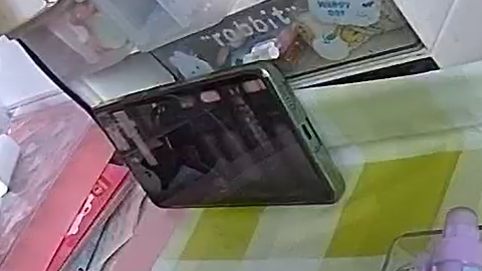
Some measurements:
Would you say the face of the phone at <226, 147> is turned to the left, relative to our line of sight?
Yes
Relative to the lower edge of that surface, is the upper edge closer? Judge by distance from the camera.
Yes
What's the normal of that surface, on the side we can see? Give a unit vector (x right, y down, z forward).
[-0.60, 0.59, -0.54]
